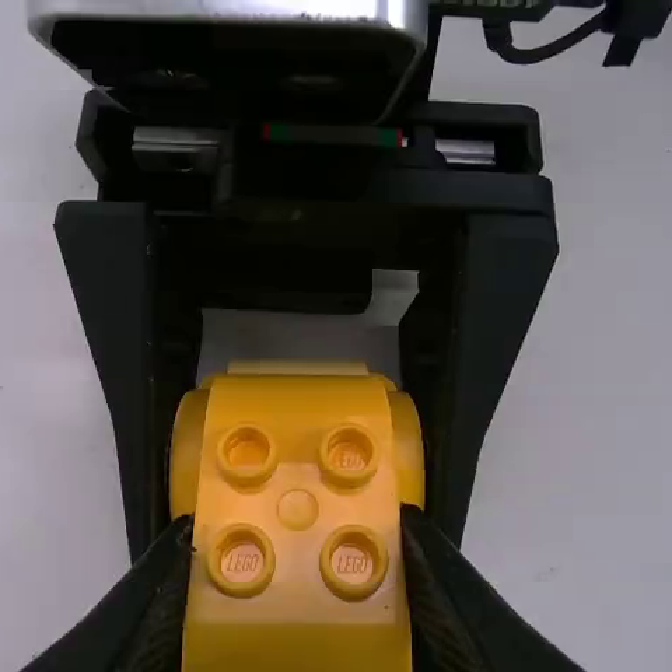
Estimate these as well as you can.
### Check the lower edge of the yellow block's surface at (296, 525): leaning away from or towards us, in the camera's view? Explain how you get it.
Normal (right, down, forward): [0.03, -0.56, -0.83]
Result: towards us

